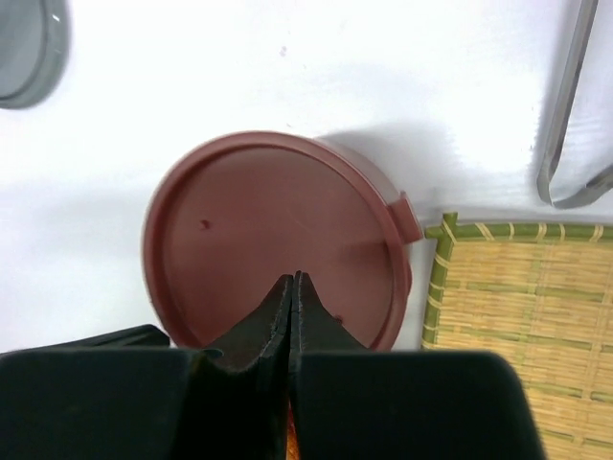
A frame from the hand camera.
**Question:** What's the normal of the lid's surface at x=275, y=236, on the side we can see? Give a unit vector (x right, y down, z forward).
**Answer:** (-0.30, 0.22, -0.93)

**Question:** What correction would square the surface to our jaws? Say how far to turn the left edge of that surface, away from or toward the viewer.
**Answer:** turn it 17° toward the viewer

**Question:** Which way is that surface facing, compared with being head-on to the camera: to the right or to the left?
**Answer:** left

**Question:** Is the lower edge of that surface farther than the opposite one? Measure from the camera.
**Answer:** yes

